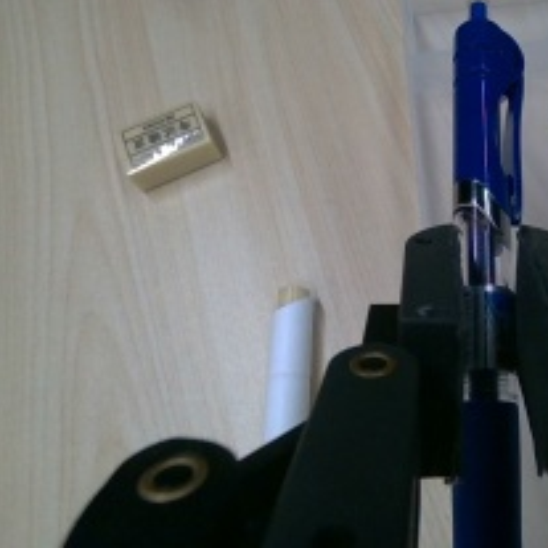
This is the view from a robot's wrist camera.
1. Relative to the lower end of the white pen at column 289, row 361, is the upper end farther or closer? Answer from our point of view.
farther
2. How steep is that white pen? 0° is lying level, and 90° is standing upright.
3 deg
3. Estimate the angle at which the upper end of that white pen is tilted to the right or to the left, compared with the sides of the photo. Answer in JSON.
{"direction": "right", "degrees": 6}
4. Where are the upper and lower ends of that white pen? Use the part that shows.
column 297, row 286 and column 281, row 441
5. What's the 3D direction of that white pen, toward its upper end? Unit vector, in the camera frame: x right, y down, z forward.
x=0.10, y=-0.95, z=0.31
